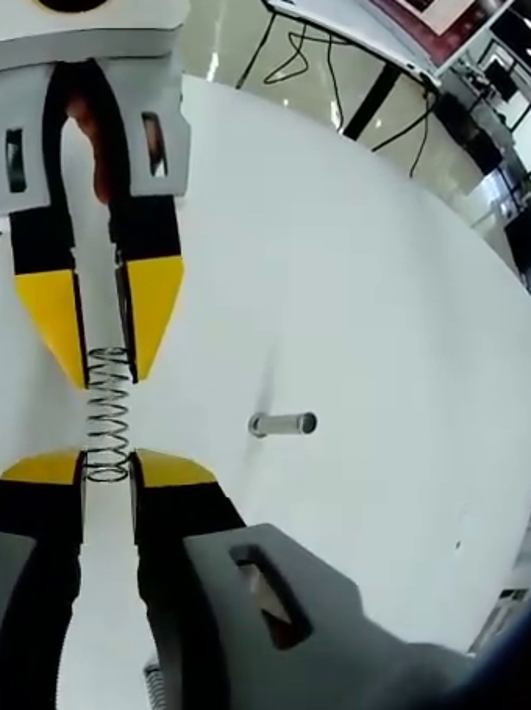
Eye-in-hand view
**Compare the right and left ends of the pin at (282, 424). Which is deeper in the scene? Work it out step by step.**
Ends: right (316, 423); left (248, 425)
Axis, left to right (right, down, forward): [0.48, -0.20, -0.86]
Result: Left

